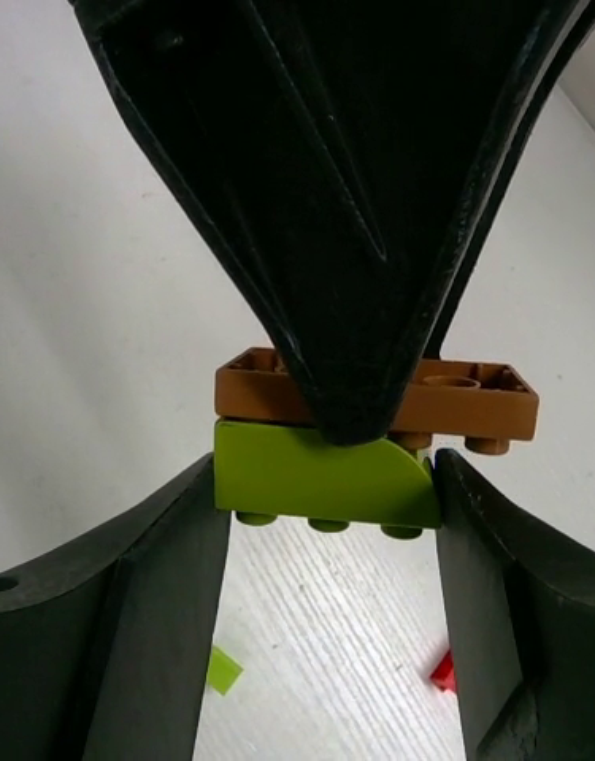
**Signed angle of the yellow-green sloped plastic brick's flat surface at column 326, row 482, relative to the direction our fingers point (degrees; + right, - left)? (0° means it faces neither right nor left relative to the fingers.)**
-3

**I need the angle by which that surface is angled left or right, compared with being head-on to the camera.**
6 deg left

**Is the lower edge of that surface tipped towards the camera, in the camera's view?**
No

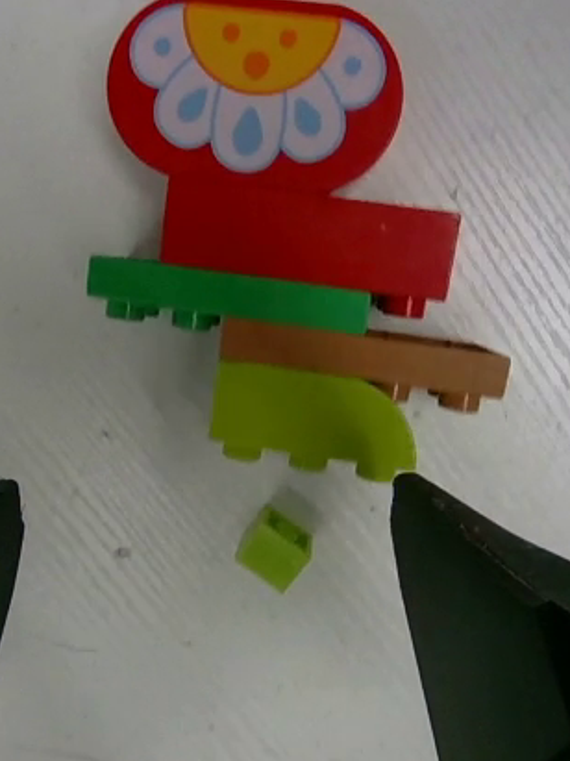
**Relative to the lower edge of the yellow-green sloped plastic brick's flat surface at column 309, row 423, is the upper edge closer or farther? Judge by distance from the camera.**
Closer

